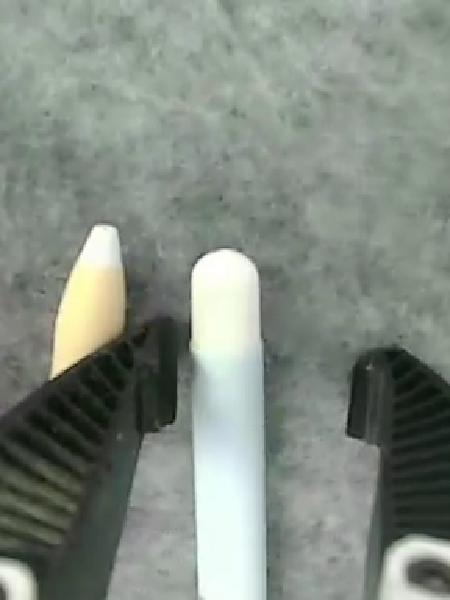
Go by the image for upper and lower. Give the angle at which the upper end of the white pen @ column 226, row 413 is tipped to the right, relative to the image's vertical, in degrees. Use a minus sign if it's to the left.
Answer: -1
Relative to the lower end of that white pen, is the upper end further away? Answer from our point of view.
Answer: No.
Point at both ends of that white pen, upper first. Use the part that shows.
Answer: column 224, row 250 and column 229, row 599
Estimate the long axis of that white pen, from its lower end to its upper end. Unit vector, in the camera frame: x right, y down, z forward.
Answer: (-0.01, -0.97, -0.26)
